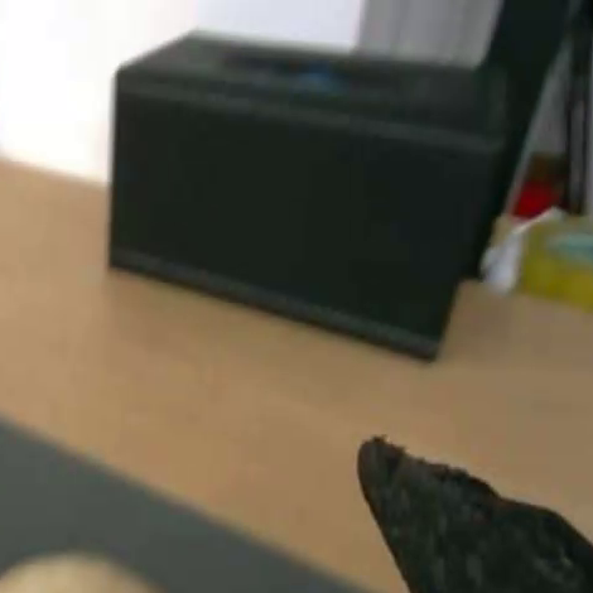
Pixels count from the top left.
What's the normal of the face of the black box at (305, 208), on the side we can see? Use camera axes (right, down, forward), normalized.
x=-0.24, y=0.36, z=-0.90
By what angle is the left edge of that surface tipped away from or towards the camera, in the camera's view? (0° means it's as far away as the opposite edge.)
14 degrees away
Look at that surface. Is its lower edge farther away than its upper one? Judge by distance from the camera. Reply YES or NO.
YES
